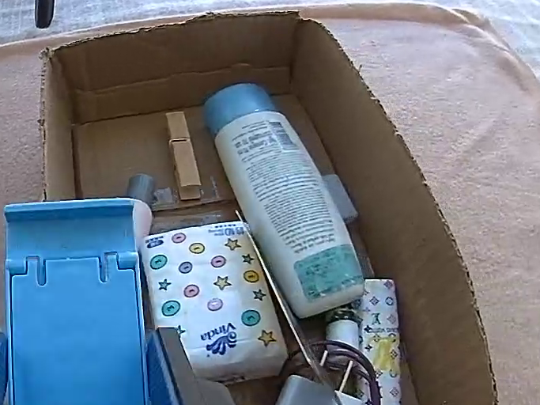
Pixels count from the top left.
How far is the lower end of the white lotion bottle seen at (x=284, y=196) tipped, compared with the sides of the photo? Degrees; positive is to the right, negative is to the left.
26

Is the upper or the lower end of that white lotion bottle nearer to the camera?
the lower end

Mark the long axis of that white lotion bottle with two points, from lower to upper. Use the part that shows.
(x=335, y=310) and (x=224, y=87)

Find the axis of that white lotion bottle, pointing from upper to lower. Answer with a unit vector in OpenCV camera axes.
x=0.38, y=0.77, z=-0.51

